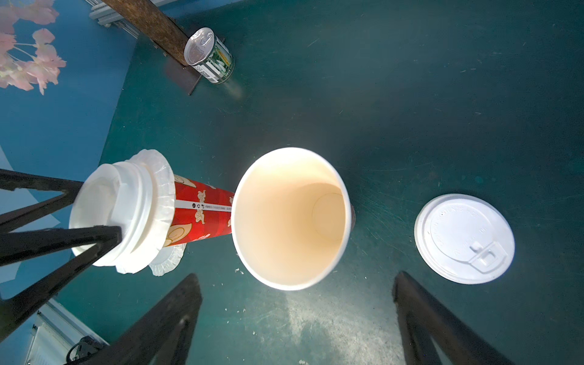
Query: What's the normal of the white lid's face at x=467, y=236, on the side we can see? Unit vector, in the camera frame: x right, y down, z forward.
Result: x=-0.36, y=-0.16, z=-0.92
